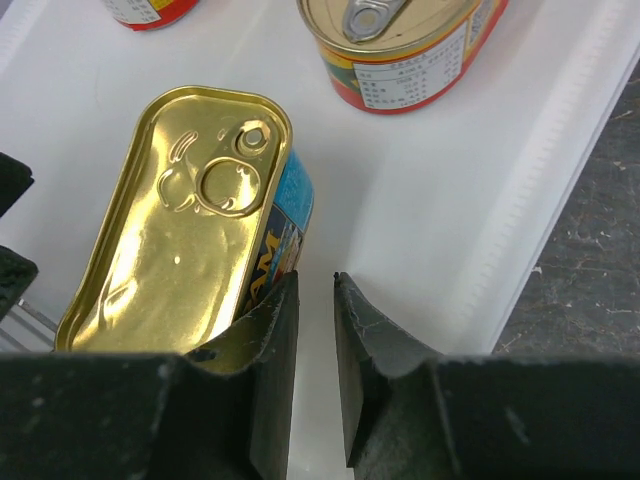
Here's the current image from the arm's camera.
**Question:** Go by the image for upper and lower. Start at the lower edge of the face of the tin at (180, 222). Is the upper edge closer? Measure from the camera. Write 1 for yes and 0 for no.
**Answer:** 0

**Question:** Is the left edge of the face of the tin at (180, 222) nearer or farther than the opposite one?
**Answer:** farther

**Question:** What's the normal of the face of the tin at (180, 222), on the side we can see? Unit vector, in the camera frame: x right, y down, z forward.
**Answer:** x=-0.21, y=-0.17, z=-0.96

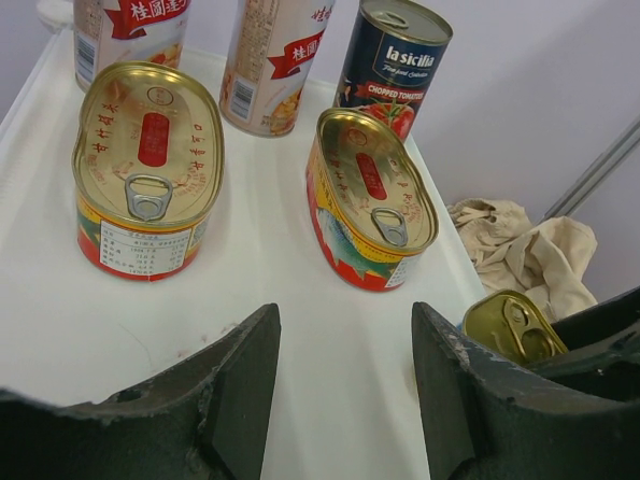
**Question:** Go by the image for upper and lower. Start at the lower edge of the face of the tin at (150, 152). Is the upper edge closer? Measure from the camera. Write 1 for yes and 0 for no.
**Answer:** 0

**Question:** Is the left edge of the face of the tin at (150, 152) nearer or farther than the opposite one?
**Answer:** nearer

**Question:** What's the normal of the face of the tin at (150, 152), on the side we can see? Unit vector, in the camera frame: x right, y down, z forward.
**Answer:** x=0.35, y=-0.67, z=-0.65

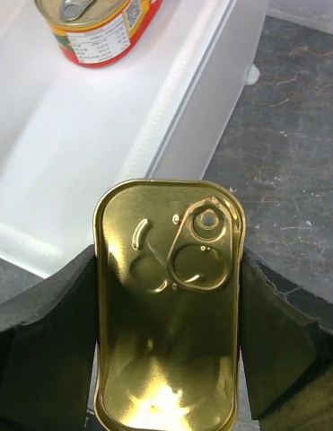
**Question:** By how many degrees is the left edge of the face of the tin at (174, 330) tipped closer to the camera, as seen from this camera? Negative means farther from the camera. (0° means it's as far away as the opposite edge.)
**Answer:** -4

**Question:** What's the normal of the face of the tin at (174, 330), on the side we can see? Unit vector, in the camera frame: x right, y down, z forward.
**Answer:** x=-0.08, y=-0.01, z=-1.00

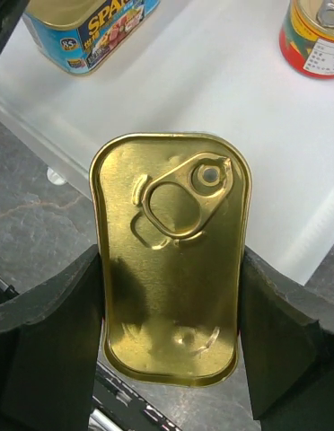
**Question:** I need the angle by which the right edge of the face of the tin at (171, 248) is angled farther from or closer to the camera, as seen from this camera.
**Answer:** closer to the camera by 4 degrees

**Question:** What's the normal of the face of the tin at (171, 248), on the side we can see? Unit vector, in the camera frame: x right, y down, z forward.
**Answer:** x=-0.08, y=0.17, z=-0.98

